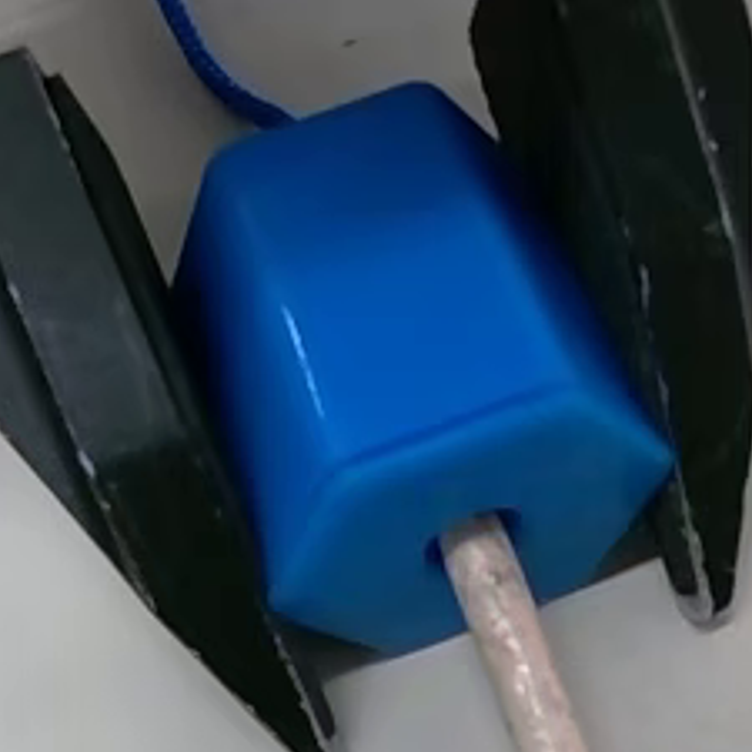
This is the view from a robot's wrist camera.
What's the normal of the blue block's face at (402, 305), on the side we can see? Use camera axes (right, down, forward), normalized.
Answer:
x=-0.12, y=-0.59, z=-0.80
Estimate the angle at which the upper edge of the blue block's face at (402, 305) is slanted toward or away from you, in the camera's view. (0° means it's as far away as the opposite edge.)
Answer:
away by 39 degrees
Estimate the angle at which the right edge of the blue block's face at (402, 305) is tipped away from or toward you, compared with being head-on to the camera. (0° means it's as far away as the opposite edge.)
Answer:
toward by 7 degrees
